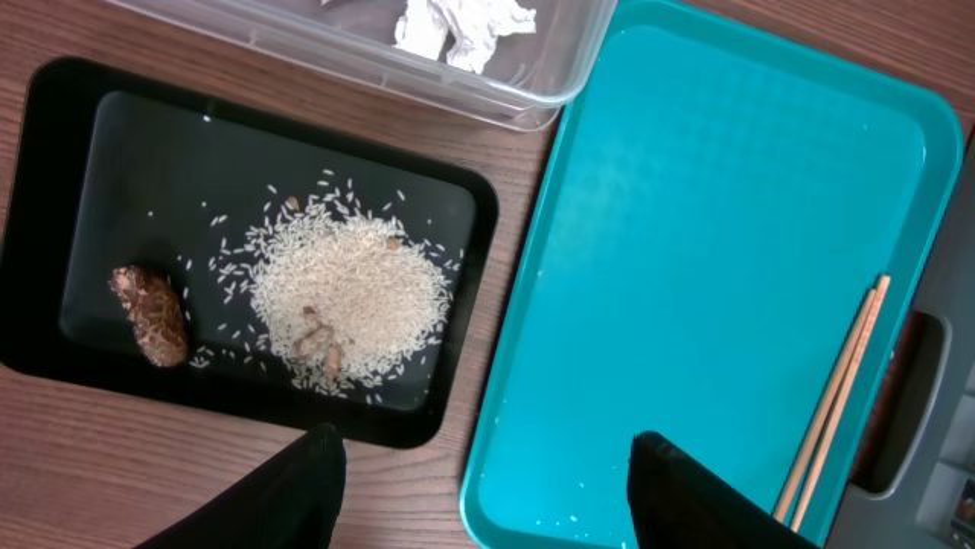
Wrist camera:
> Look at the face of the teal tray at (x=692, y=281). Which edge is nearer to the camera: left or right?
Left
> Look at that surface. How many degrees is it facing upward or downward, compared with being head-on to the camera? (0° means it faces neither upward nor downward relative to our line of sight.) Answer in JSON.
{"direction": "down", "degrees": 10}
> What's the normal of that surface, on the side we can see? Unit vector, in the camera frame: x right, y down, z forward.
[0.11, 0.14, -0.98]
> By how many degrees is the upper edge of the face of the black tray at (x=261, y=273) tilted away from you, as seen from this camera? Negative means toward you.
-8
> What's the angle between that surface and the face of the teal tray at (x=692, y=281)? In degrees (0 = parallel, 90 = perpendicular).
0°
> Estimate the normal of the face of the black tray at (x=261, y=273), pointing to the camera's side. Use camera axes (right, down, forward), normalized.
[0.11, 0.13, -0.99]
